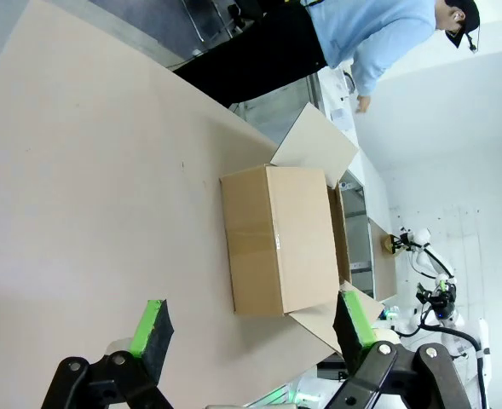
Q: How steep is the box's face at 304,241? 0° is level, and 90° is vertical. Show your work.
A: Normal (right, down, forward): [0.66, -0.19, -0.72]
Up: [0.83, -0.19, -0.53]
Result: 14°
